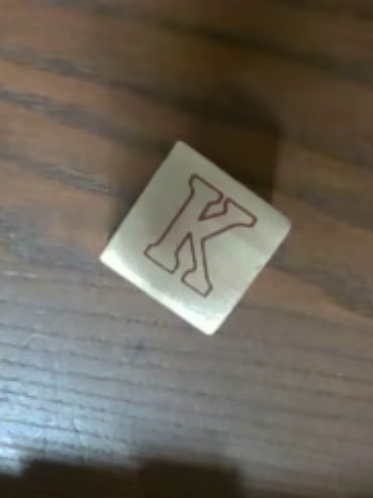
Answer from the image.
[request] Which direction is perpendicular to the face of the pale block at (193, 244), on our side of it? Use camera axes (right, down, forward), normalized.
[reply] [0.07, 0.07, -0.99]
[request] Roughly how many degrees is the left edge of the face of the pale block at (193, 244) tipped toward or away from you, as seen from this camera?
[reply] 5 degrees toward
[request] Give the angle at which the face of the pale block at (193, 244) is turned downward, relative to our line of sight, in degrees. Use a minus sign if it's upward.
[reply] 4
